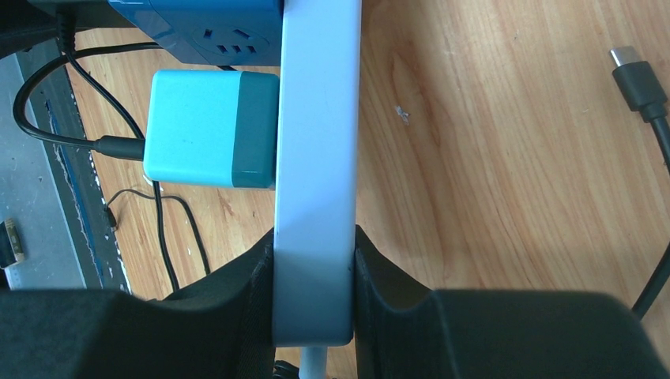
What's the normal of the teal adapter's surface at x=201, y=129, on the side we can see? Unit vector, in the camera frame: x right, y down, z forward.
x=-0.06, y=-0.04, z=-1.00
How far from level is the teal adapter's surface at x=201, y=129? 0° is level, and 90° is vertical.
33 degrees
